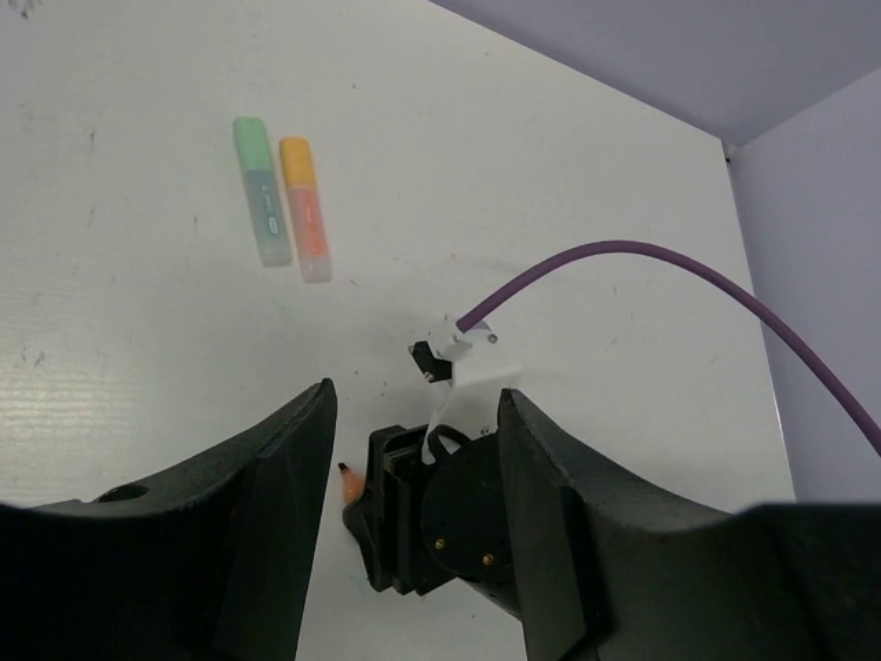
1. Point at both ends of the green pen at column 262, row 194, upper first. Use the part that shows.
column 245, row 116 and column 278, row 266
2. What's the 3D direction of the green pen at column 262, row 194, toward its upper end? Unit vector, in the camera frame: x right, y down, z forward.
[-0.24, -0.97, 0.08]
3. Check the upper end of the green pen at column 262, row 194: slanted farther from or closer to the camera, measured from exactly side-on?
farther
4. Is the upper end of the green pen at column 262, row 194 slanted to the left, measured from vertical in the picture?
yes
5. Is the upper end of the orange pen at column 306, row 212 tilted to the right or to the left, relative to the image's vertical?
left
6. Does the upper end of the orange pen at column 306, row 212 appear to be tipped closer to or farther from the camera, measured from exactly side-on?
farther
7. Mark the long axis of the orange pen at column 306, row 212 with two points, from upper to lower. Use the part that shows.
column 292, row 137 and column 319, row 283
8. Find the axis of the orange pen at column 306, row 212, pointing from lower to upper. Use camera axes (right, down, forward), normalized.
[-0.20, -0.98, 0.07]
